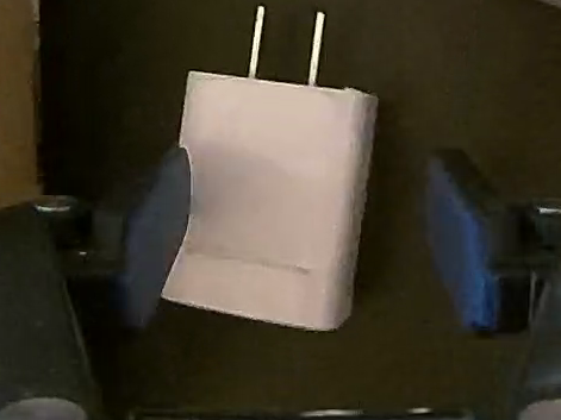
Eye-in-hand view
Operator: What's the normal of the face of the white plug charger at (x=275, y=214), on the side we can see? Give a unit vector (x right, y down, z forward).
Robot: x=-0.24, y=0.14, z=-0.96
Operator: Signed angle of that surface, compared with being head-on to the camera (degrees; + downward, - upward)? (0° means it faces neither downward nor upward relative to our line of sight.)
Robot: 9
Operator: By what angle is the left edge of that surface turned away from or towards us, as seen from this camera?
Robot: away from us by 14 degrees
